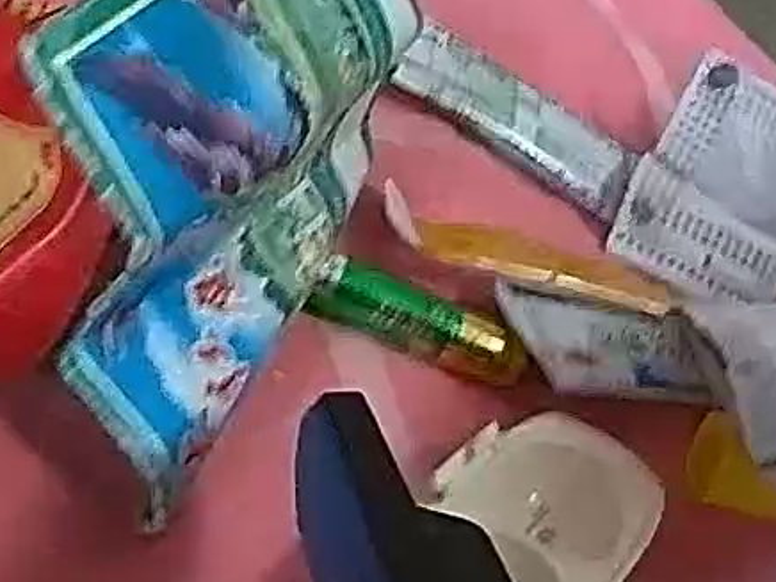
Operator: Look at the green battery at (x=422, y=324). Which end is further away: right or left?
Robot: Right
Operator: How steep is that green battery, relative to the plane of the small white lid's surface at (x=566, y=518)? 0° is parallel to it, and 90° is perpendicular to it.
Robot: 1°
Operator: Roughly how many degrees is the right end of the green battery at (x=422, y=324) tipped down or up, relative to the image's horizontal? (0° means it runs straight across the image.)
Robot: Down by 24°
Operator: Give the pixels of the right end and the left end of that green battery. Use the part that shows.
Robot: (x=529, y=371) and (x=315, y=277)
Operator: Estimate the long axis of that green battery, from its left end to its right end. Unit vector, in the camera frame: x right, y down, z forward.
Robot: x=0.90, y=0.39, z=0.20
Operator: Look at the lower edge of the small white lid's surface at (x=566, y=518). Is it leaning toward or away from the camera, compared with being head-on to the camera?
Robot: Toward
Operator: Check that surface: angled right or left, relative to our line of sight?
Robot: Right
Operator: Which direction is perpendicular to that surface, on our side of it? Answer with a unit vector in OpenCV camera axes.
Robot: x=0.42, y=-0.65, z=-0.64
